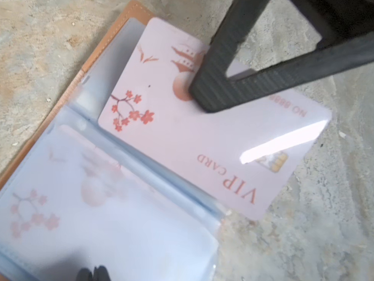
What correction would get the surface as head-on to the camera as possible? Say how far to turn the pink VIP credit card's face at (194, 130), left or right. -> turn it 14° left
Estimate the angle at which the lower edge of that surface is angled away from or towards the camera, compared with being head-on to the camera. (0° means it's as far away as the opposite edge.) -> 6° towards
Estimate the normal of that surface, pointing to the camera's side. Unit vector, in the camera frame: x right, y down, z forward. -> (0.23, -0.06, -0.97)
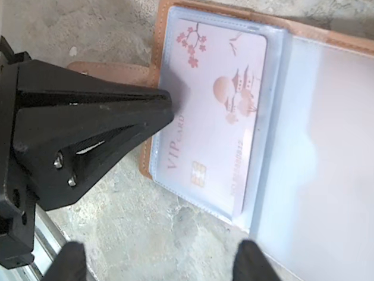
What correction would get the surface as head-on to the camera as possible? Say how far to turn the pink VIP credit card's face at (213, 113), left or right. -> turn it 34° right
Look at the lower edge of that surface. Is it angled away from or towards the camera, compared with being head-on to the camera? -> away
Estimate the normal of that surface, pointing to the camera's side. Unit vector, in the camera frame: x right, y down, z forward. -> (-0.61, 0.20, -0.77)
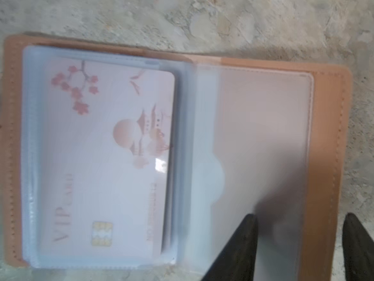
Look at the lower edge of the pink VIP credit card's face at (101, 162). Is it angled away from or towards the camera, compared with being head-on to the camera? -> away
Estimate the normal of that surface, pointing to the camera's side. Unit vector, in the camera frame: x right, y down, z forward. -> (-0.33, 0.25, -0.91)
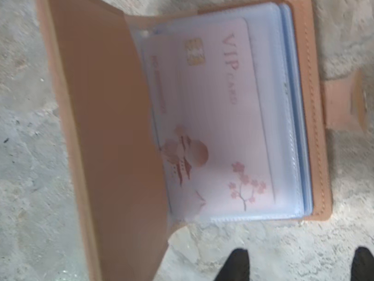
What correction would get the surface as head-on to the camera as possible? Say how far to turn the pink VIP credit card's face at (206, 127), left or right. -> turn it 22° right
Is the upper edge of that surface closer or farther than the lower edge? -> closer
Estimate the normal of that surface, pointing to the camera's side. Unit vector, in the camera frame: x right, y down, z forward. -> (-0.42, 0.22, -0.88)
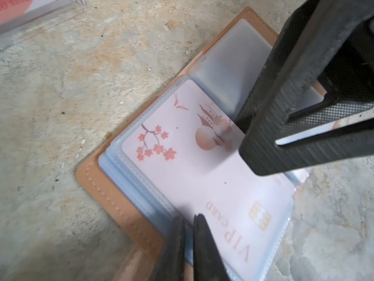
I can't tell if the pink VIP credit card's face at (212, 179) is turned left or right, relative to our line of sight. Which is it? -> right
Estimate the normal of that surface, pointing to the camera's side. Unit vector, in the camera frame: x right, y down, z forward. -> (0.30, -0.22, -0.93)
